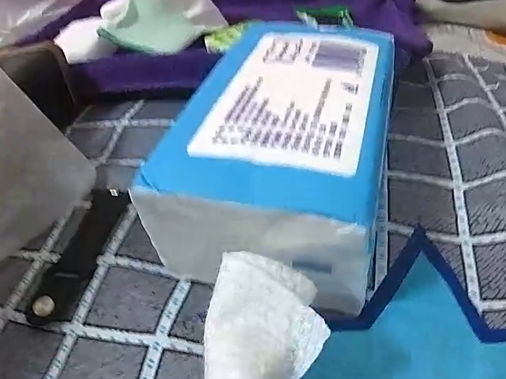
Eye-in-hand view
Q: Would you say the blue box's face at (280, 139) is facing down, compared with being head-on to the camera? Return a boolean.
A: false
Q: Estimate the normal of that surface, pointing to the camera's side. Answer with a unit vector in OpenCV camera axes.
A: (-0.10, -0.72, -0.69)
